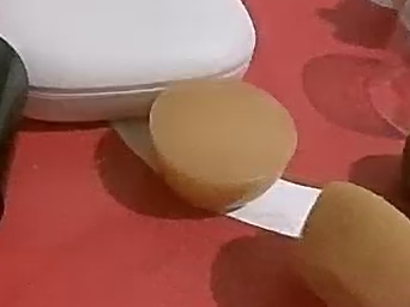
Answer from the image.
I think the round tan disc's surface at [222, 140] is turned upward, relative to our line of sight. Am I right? yes
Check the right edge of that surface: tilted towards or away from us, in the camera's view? away
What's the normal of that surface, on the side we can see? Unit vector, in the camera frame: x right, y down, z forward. (0.17, -0.66, -0.73)
